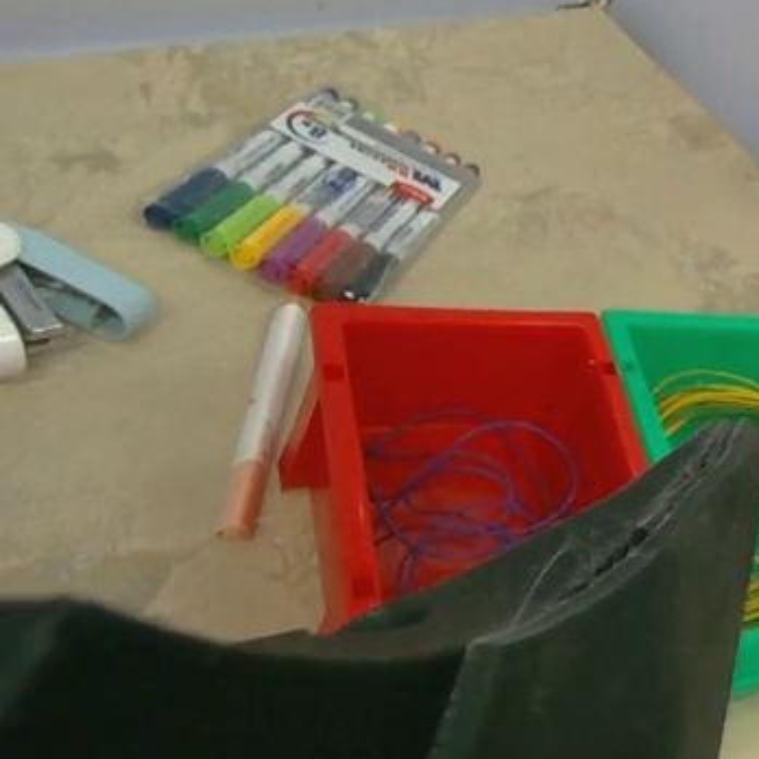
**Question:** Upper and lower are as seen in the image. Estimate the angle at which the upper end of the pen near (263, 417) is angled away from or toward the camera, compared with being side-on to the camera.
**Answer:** Away by 35 degrees

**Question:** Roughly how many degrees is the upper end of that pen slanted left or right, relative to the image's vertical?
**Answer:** Right by 14 degrees

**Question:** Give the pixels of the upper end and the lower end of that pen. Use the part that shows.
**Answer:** (292, 303) and (233, 538)

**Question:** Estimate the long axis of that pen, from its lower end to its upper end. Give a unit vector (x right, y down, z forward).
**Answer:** x=0.09, y=-0.79, z=0.60

